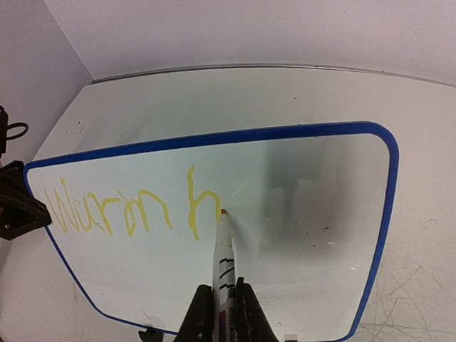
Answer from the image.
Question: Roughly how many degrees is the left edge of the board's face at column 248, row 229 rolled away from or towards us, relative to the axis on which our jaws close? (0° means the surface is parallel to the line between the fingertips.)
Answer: Away by 13 degrees.

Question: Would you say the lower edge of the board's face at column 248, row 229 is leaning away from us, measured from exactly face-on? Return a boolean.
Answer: True

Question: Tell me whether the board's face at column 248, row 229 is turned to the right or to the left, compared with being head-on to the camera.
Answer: Left.

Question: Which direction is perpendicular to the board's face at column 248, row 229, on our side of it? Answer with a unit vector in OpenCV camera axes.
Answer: [-0.20, 0.38, -0.90]

